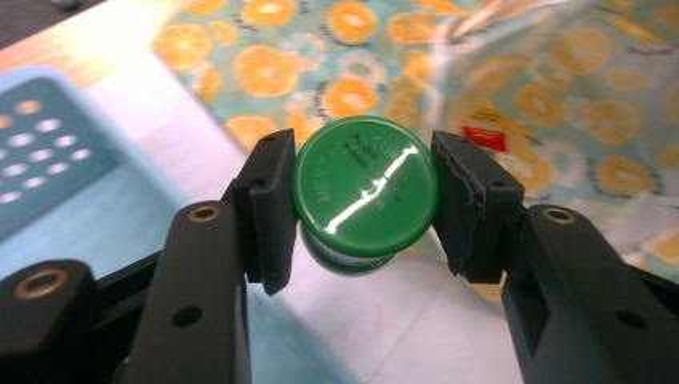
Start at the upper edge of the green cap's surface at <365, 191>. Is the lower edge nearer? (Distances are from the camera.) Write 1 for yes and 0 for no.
1

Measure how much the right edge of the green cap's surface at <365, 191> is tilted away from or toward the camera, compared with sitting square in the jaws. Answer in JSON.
{"direction": "away", "degrees": 3}

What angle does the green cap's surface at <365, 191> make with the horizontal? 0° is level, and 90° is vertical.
5°

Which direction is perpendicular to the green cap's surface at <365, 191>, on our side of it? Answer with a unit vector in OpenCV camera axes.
(0.05, -0.36, -0.93)

